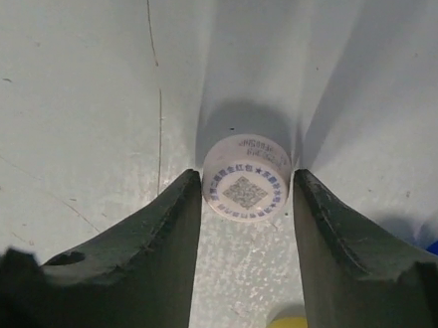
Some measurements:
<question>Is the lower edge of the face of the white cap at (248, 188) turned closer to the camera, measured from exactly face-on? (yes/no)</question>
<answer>no</answer>
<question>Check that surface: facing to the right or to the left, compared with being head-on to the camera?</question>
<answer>left</answer>
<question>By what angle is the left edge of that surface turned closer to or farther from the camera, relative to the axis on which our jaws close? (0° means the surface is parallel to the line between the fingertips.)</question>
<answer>7° farther</answer>
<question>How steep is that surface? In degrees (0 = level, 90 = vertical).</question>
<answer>8°</answer>
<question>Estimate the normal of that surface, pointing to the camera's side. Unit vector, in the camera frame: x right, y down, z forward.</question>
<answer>[-0.18, 0.51, -0.84]</answer>
